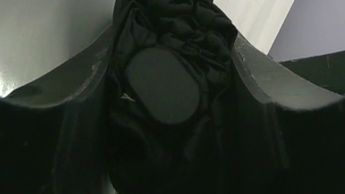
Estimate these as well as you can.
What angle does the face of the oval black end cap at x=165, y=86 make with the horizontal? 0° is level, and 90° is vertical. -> 83 deg
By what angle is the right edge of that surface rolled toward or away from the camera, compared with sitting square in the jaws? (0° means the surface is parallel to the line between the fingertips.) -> Away by 7 deg
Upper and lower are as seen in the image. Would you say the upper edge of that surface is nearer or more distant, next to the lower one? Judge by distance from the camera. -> More distant
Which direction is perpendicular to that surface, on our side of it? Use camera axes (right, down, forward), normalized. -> [0.11, -0.41, -0.90]
